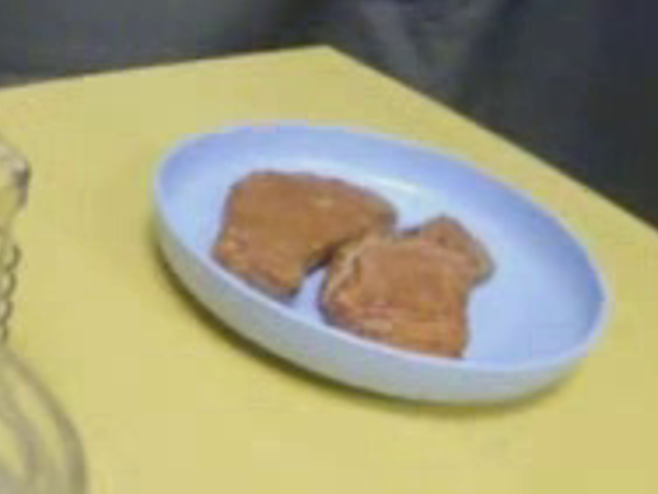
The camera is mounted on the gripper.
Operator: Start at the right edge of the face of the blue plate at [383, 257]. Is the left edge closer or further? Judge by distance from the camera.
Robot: Closer
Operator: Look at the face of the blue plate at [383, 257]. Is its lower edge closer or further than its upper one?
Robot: Closer
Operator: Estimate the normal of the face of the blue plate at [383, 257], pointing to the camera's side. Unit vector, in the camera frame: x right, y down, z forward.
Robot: (0.34, -0.81, -0.48)
